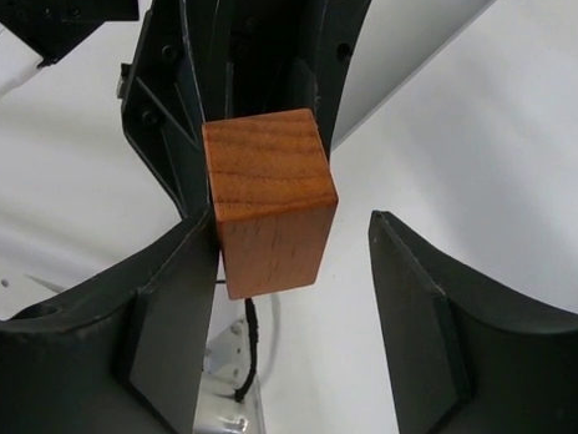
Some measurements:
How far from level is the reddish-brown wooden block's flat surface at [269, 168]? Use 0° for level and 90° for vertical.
49 degrees

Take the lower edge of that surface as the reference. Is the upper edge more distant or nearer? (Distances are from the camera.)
more distant

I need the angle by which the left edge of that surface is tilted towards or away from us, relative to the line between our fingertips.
4 degrees towards us

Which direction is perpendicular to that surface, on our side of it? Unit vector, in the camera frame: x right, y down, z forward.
(0.05, -0.43, -0.90)

